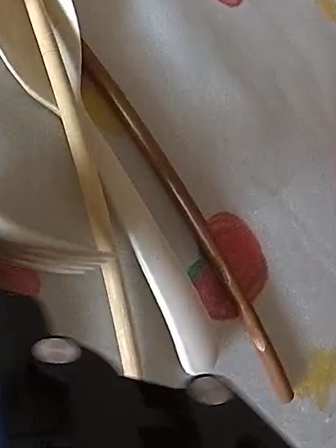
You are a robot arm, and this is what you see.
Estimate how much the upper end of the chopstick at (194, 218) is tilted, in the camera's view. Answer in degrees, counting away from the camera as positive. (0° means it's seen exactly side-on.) -14
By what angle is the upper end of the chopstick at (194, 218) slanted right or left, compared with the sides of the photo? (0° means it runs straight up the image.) 31° left
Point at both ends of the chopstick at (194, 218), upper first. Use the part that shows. (77, 44) and (289, 401)
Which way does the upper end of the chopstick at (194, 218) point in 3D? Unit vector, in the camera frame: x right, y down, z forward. [-0.53, -0.83, -0.18]
